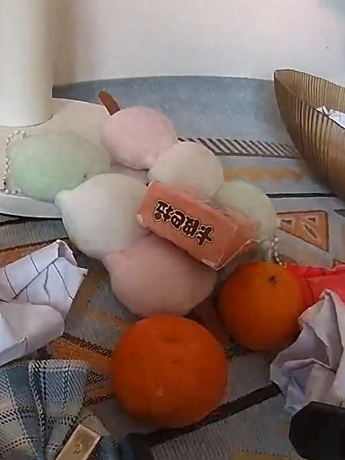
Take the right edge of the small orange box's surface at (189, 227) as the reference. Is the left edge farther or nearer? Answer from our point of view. farther
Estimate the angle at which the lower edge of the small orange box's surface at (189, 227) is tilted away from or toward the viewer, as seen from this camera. toward by 4 degrees
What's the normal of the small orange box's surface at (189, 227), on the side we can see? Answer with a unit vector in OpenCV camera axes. (-0.33, -0.05, -0.94)
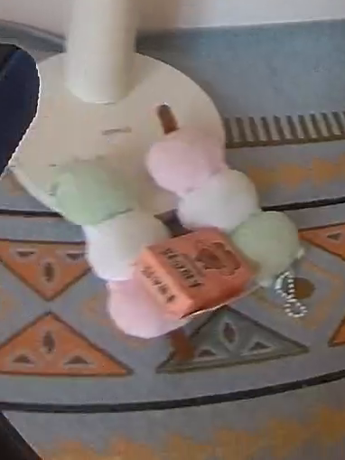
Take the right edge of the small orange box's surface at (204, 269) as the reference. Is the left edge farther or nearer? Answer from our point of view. nearer
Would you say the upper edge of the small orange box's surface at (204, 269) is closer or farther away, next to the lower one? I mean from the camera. farther away
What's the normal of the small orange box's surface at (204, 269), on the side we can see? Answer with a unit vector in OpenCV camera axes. (0.43, -0.61, -0.67)
